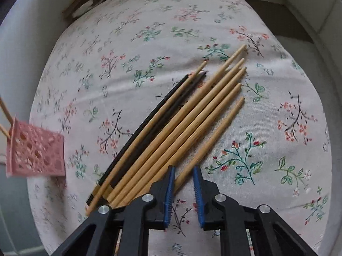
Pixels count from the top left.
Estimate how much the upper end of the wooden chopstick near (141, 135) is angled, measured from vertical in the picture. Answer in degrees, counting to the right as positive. 38
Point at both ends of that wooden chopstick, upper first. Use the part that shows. (206, 62) and (86, 214)
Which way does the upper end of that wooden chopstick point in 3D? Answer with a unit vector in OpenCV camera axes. x=0.64, y=-0.77, z=0.02
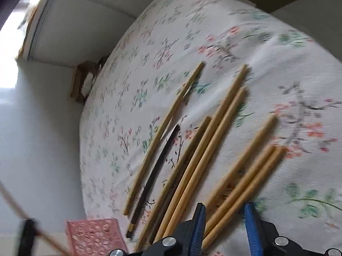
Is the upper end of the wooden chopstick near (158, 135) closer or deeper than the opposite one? closer
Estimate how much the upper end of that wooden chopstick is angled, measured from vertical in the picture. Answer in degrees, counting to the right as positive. 27
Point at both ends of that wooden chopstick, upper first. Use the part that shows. (203, 61) and (125, 215)
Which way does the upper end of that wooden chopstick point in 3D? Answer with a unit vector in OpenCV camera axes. x=0.46, y=-0.84, z=-0.30
